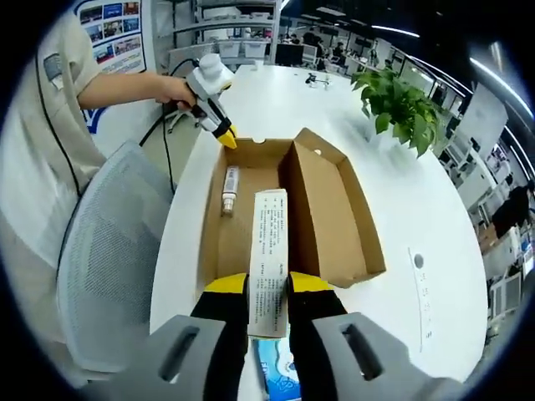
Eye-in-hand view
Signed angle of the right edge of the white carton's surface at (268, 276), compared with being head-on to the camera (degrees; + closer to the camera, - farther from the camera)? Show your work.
Normal (right, down, forward): (-0.08, -0.52, -0.85)
Result: 4

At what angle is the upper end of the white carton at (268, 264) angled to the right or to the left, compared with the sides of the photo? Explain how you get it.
Ends: upper (269, 189); lower (267, 337)
Result: 1 degree to the right

